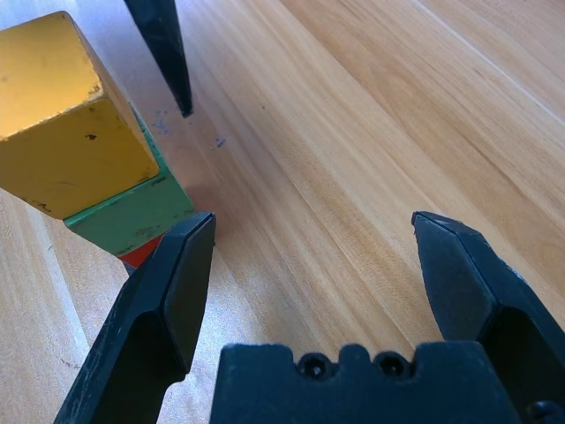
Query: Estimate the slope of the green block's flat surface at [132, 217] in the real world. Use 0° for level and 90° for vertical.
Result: 90 degrees.
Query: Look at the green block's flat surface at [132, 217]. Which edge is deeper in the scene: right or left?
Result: The right edge.
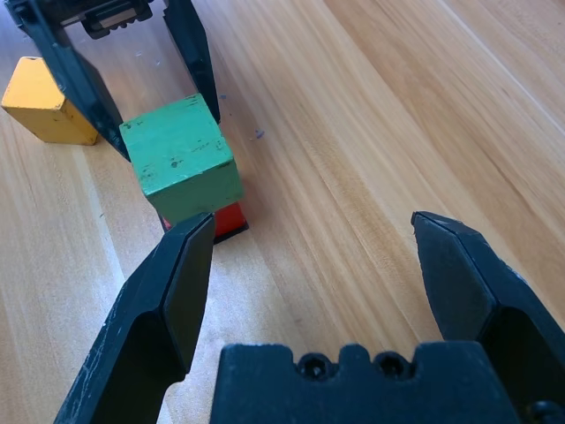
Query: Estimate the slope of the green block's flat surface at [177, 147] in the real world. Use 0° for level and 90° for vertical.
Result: 3 degrees.
